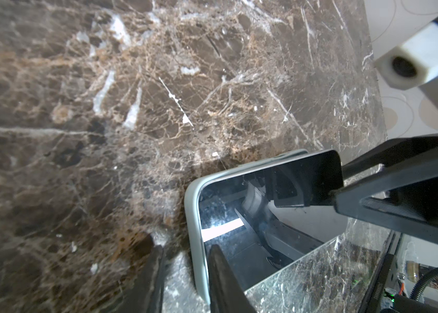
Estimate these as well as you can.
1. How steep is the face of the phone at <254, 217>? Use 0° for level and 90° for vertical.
4°.
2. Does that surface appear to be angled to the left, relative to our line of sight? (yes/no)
No.
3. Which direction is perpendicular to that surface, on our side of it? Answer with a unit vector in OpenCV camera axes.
x=0.62, y=-0.06, z=-0.78
